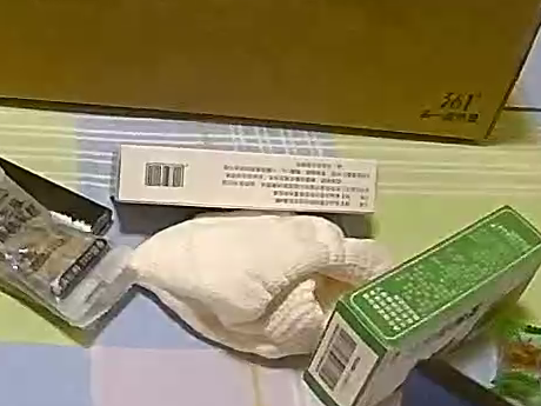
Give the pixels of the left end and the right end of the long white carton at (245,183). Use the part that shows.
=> (113,173) and (376,193)
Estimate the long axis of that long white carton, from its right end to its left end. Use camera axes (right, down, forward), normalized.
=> (-0.96, -0.07, -0.25)
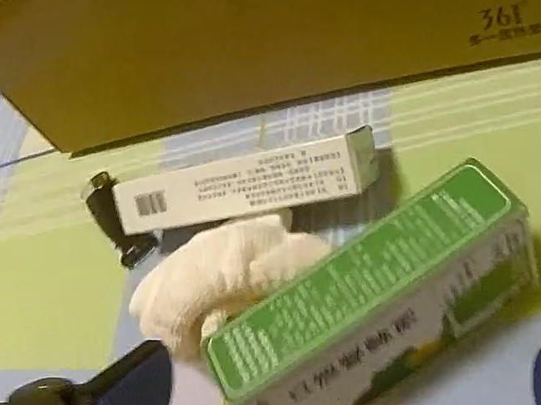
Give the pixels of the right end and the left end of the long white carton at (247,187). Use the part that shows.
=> (378,158) and (116,216)
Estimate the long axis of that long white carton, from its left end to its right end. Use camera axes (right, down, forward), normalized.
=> (0.88, -0.18, -0.43)
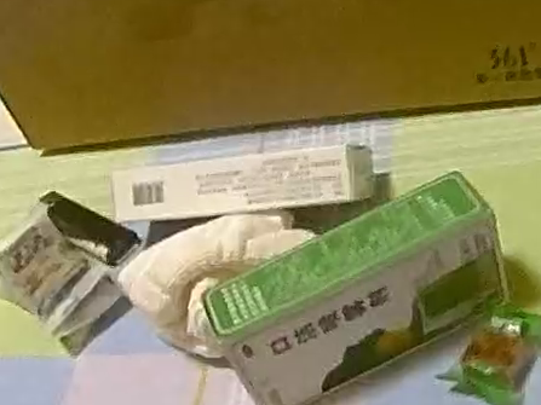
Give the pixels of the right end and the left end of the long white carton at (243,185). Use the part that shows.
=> (375,170) and (112,200)
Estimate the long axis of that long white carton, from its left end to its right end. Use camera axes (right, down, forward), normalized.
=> (0.93, -0.10, -0.36)
